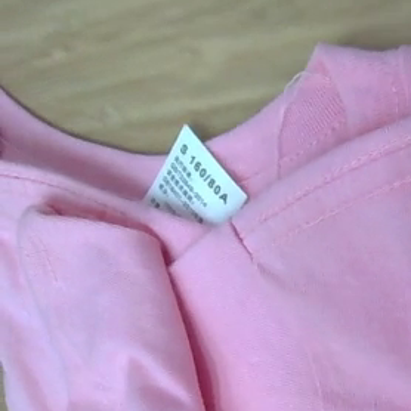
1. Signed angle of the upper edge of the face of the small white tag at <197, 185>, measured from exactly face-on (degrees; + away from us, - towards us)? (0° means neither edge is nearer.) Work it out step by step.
Normal (right, down, forward): x=-0.74, y=0.07, z=-0.67
Result: -4
